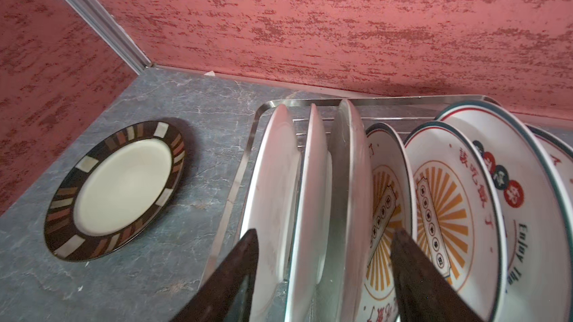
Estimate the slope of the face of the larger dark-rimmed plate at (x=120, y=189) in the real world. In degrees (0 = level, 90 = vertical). 2°
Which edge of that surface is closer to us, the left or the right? the right edge
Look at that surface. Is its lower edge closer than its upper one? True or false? true
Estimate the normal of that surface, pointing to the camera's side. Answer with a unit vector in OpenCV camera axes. [-0.25, -0.43, -0.87]
